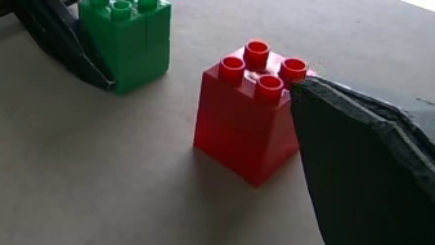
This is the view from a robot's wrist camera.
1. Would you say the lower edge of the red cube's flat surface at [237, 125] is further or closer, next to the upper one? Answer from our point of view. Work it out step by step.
Normal (right, down, forward): x=-0.57, y=0.42, z=-0.71
Result: further
